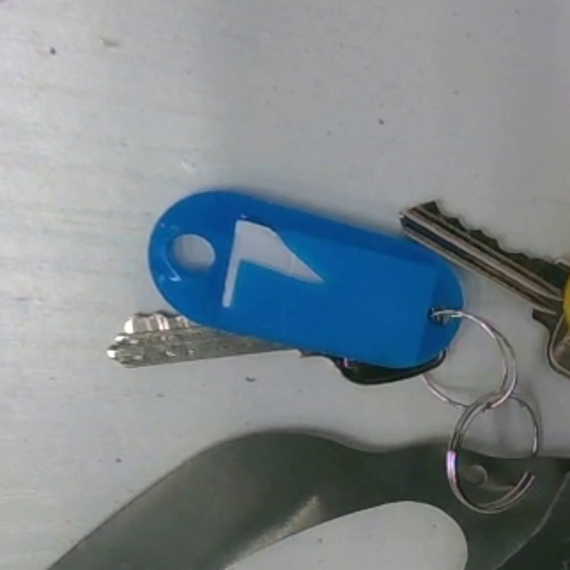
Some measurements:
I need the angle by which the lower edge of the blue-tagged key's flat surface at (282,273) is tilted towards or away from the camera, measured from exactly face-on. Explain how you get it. Normal (right, down, forward): (-0.08, 0.19, -0.98)
Result: 10 degrees away from the camera
